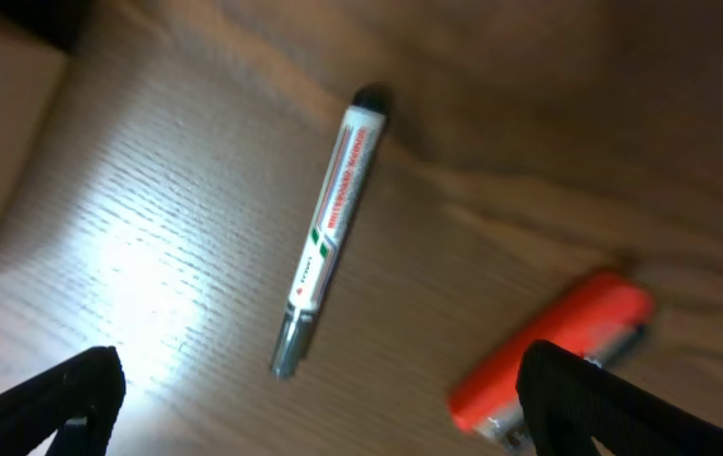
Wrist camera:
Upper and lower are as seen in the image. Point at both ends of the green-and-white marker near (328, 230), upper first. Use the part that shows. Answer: (377, 84) and (278, 377)
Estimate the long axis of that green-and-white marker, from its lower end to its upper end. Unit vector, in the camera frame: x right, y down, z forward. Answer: [0.33, -0.91, -0.26]
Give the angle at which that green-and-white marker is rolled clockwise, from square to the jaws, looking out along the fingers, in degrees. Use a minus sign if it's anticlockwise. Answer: 17
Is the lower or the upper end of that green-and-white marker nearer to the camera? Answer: the upper end
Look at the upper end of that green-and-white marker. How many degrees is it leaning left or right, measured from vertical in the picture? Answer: 19° right
